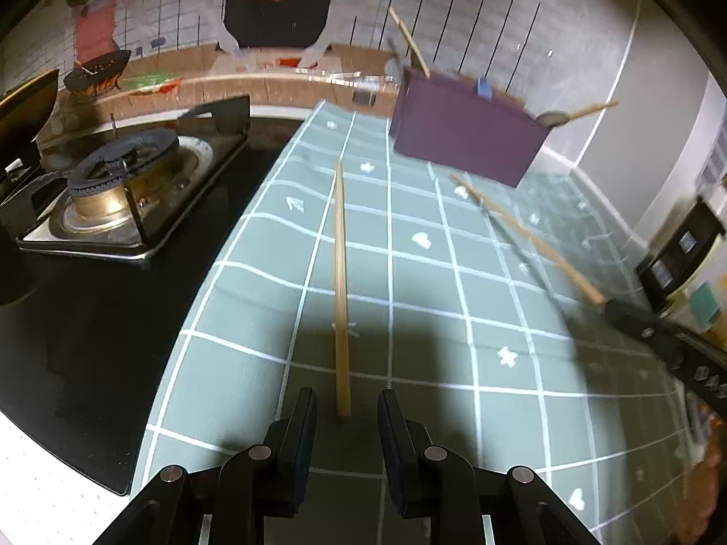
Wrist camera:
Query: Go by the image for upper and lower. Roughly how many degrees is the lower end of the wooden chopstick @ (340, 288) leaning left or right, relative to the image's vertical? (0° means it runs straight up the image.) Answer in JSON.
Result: {"direction": "right", "degrees": 1}
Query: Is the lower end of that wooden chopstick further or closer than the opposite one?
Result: closer
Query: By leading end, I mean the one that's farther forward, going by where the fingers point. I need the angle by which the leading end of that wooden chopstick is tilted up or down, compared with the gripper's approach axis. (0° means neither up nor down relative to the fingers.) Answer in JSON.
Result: {"direction": "up", "degrees": 41}
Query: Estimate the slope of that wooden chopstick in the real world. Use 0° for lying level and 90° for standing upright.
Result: 0°
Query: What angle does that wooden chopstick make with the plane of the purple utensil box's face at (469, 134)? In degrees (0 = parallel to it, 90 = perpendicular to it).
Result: 87°
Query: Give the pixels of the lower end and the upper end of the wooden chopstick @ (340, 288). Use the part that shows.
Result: (343, 417) and (339, 160)
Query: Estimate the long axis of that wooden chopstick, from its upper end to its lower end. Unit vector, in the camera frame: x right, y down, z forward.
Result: x=0.06, y=0.73, z=-0.68
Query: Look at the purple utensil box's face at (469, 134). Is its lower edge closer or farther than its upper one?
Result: farther
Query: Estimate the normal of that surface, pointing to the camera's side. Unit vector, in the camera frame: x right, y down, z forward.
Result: x=0.03, y=0.76, z=-0.65
